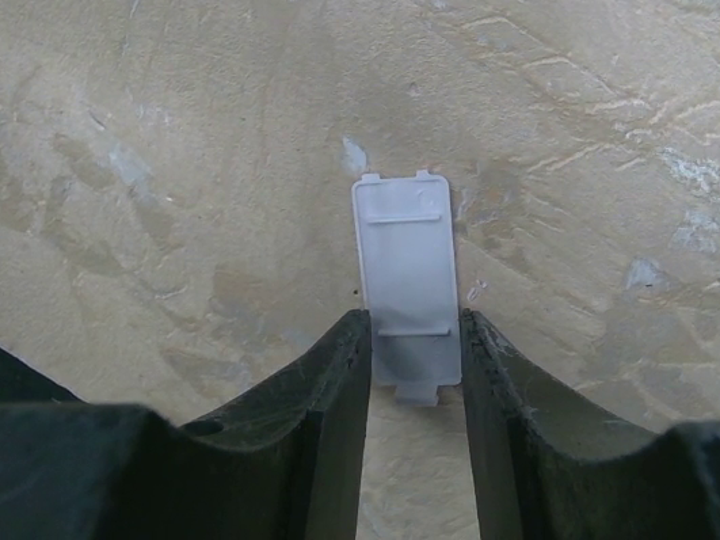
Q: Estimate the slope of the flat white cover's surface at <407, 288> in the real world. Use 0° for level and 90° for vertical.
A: 1°.
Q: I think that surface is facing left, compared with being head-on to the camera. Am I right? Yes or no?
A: Yes.
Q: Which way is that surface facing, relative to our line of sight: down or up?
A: Down.
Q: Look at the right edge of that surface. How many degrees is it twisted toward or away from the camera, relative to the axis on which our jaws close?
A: 7° toward.
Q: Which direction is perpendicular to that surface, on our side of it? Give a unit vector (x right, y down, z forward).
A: x=-0.21, y=0.34, z=-0.92
